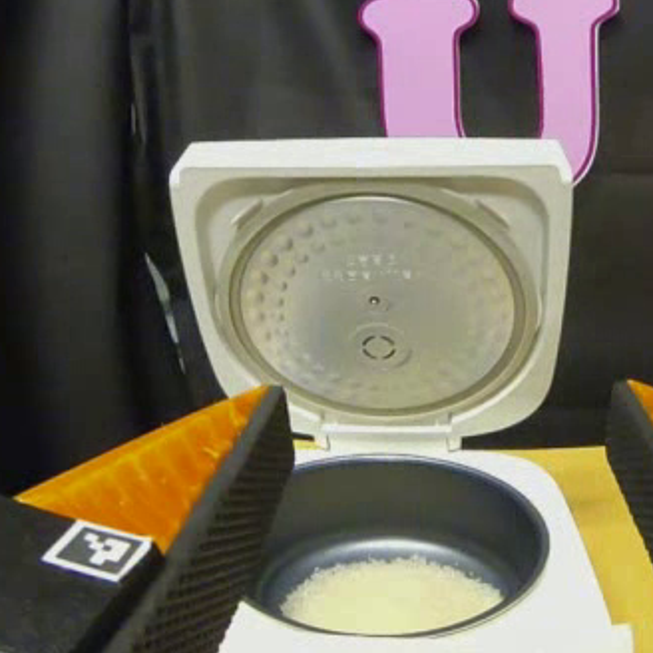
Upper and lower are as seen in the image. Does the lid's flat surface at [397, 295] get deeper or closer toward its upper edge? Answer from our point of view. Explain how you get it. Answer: Normal (right, down, forward): (-0.17, 0.54, -0.82)
Result: Closer.
